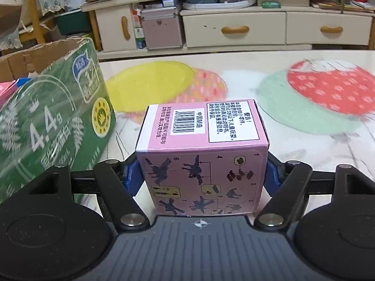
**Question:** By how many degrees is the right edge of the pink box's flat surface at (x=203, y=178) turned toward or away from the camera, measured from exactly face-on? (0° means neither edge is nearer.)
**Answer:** 0 degrees

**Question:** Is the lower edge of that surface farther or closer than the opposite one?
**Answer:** farther

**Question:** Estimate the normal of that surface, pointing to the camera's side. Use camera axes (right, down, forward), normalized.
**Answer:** (-0.06, 0.63, -0.77)

